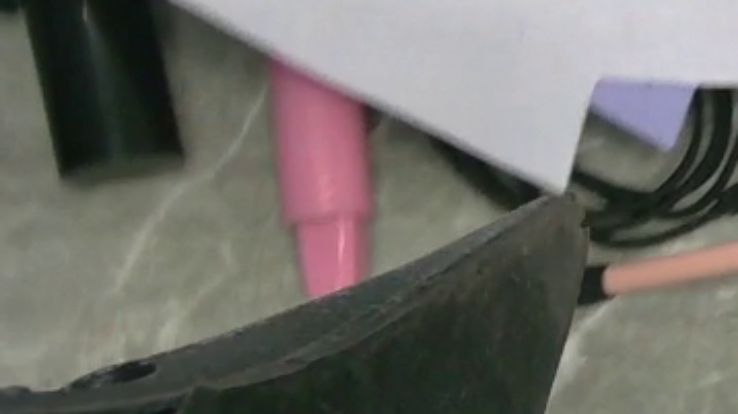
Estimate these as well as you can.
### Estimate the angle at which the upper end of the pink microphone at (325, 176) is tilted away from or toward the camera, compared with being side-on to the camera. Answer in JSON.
{"direction": "away", "degrees": 8}

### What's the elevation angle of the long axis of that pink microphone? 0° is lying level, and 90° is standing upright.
5 deg.

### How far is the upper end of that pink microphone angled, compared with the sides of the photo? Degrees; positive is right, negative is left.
-8

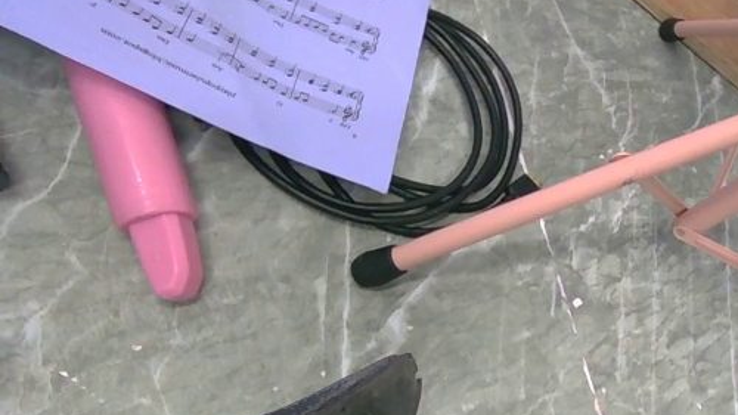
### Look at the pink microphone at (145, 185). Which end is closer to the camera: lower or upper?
The lower end.

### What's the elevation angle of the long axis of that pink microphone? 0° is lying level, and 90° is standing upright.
7 deg.

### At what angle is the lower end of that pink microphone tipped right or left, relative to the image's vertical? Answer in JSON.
{"direction": "right", "degrees": 19}

